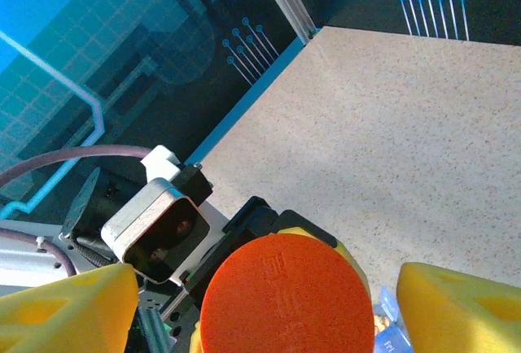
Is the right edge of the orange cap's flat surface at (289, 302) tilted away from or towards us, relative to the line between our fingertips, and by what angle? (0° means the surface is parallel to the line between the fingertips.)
towards us by 9°
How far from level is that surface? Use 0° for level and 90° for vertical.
28°
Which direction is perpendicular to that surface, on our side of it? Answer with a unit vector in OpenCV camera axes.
[-0.18, -0.35, -0.92]
